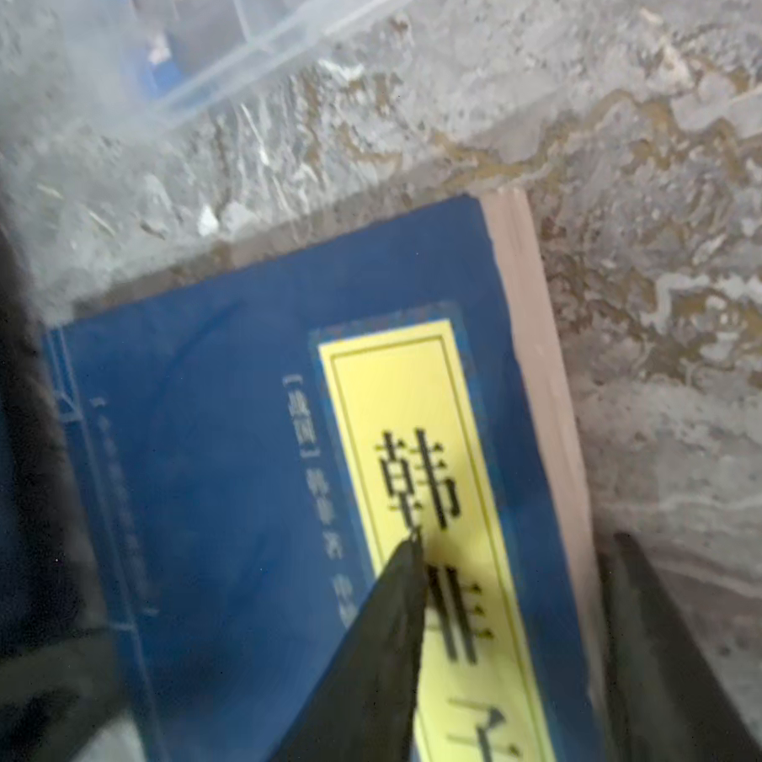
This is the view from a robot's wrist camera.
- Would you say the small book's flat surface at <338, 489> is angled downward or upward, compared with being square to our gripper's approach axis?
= upward
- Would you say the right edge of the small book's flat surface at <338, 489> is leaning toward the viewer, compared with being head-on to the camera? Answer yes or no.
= yes
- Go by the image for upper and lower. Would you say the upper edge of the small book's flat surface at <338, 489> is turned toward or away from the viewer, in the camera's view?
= toward the viewer
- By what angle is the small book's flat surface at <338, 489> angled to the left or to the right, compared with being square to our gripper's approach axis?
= 26° to the left
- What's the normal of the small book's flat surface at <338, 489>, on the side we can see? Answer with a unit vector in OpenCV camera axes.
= (-0.60, 0.30, -0.75)
